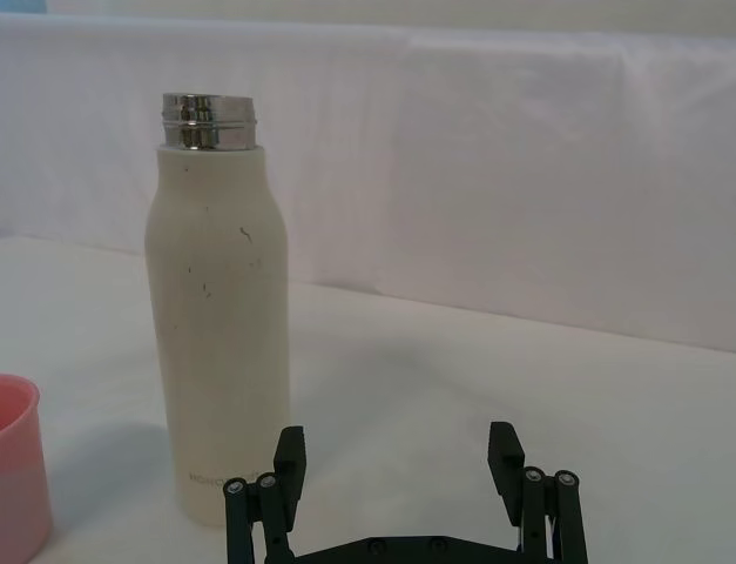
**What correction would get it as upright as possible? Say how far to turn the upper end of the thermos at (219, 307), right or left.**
turn it 2° left

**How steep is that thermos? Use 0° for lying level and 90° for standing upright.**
87°

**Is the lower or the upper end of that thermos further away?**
lower

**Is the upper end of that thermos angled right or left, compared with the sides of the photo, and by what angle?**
3° left

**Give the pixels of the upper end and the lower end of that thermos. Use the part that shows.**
(209, 94) and (231, 523)

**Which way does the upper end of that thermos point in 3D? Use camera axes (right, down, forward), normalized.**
x=0.05, y=-0.95, z=-0.31

